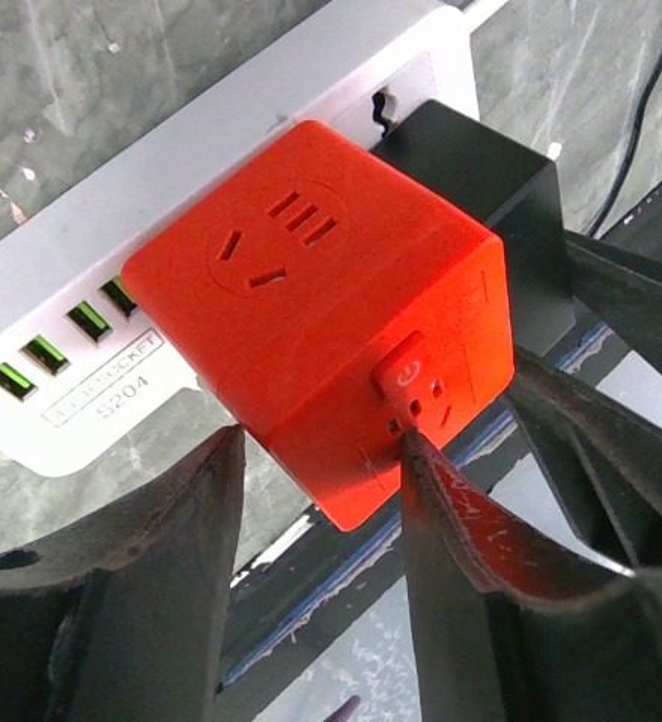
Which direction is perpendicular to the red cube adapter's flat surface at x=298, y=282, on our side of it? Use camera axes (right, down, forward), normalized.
[-0.27, -0.47, -0.84]

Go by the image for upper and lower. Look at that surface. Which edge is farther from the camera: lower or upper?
Upper

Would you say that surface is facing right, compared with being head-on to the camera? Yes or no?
No

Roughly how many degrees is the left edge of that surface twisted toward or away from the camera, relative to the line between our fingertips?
Away by 15°

